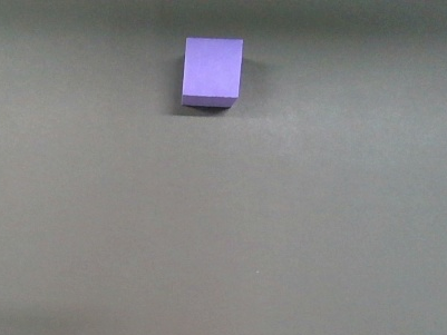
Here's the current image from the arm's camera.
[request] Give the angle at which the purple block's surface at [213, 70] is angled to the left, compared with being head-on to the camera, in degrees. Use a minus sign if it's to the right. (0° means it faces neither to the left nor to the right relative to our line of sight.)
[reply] -2
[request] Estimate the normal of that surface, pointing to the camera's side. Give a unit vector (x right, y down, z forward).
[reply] (0.07, -0.04, -1.00)
